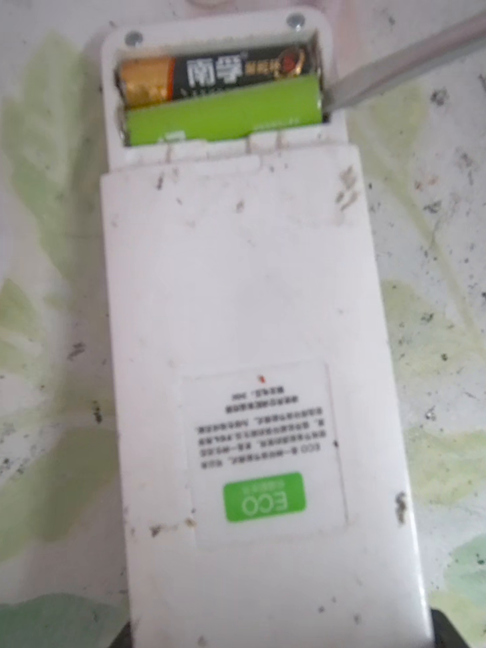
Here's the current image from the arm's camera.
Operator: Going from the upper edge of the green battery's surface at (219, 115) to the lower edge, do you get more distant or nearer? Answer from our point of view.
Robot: nearer
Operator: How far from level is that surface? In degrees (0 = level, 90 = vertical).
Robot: 16 degrees
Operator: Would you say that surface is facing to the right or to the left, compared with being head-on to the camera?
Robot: left
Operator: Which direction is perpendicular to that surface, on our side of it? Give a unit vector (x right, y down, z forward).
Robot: x=-0.10, y=-0.26, z=-0.96
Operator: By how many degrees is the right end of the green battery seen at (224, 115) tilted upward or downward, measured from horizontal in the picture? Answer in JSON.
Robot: {"direction": "up", "degrees": 10}
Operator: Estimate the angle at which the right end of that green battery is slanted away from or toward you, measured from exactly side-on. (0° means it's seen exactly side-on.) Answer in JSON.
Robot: {"direction": "none", "degrees": 0}
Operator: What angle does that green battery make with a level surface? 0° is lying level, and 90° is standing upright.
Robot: 10 degrees
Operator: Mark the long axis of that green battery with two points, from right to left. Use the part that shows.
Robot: (321, 98) and (125, 132)
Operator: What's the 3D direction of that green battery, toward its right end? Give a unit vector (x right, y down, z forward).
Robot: x=0.98, y=-0.18, z=-0.05
